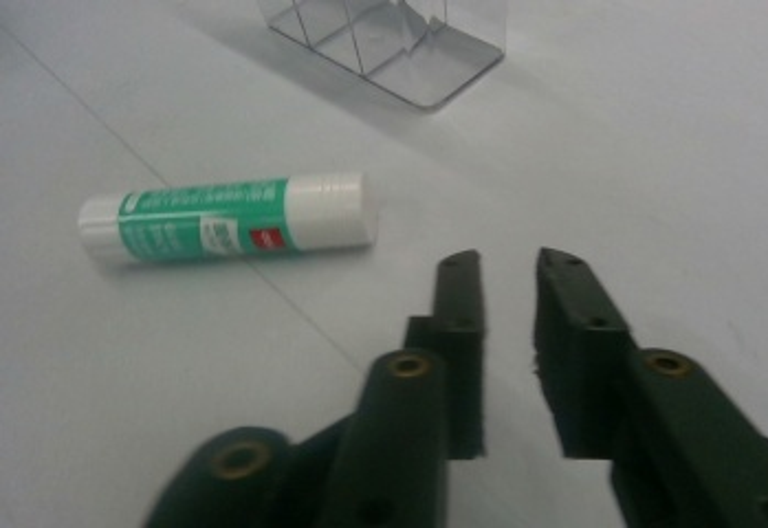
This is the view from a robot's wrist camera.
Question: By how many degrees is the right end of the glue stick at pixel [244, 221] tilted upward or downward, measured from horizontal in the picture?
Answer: 5 degrees upward

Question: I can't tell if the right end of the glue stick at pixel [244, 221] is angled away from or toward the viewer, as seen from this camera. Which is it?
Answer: toward the viewer

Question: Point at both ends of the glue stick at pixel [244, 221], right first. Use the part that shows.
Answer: [376, 210] and [78, 235]

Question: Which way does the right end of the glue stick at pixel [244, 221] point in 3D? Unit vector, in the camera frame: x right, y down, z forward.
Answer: (0.99, -0.08, -0.15)

